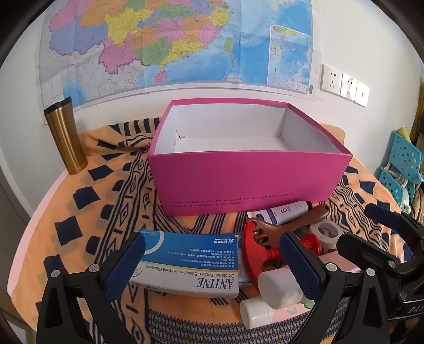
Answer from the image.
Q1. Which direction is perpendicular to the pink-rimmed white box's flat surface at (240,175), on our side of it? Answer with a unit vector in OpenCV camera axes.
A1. [0.09, 0.63, -0.77]

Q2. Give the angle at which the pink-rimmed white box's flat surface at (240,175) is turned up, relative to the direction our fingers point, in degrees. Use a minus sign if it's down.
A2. -29

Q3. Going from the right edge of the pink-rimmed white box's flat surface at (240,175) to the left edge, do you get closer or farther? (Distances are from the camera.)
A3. Closer.

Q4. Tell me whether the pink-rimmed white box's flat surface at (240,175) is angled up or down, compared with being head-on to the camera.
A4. Down.

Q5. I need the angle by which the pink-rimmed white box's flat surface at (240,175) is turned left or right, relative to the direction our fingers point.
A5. 6° right.

